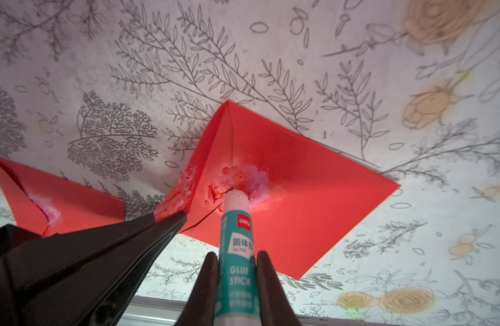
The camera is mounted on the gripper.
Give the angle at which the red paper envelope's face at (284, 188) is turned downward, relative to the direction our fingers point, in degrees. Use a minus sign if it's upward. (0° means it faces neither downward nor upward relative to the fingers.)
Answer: 4
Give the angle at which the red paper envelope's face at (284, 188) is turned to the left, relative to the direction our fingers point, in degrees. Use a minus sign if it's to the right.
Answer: 3
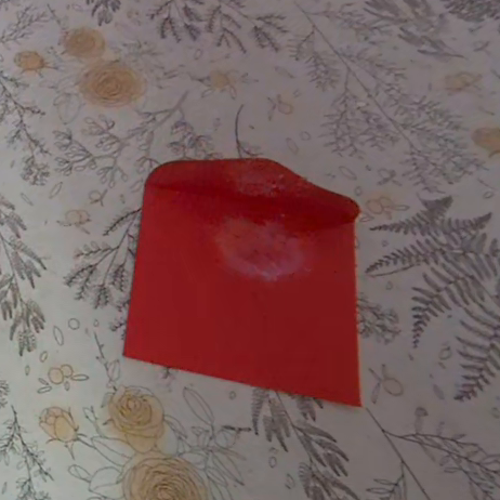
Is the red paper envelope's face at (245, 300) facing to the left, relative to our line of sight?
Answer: no
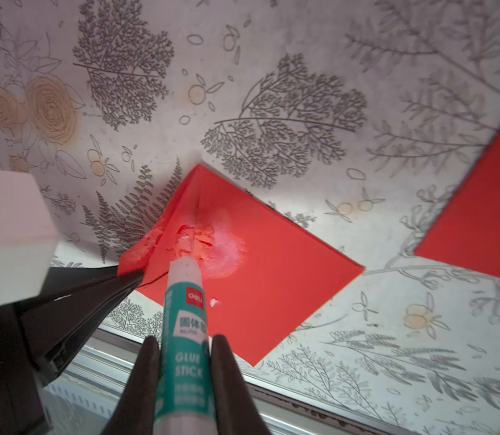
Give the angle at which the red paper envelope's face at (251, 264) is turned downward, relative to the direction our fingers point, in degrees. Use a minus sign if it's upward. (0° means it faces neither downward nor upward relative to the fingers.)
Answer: 1
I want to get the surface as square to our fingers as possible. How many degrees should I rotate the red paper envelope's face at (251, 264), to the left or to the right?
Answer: turn it 12° right
